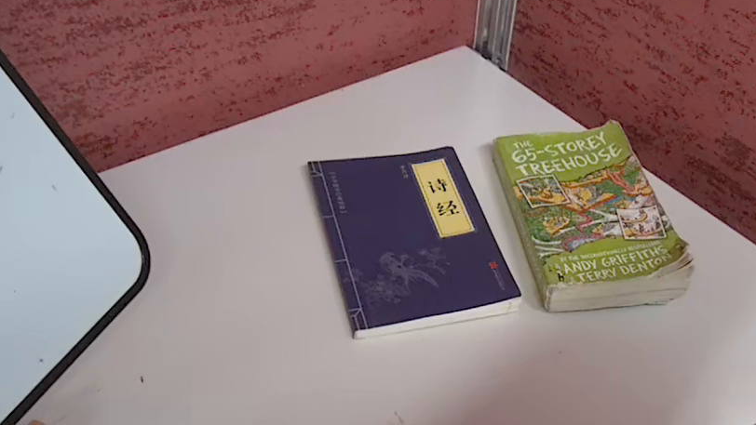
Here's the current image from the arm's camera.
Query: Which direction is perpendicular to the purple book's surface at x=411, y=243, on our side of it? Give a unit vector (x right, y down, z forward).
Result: x=-0.02, y=-0.76, z=-0.65
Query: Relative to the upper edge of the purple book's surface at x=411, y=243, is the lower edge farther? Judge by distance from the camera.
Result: no
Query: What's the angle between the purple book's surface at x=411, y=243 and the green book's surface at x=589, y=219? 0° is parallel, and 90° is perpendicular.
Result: 3°
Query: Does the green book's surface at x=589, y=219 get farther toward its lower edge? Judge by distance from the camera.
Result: no
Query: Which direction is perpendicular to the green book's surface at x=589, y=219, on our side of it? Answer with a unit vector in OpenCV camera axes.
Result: x=-0.07, y=-0.77, z=-0.64
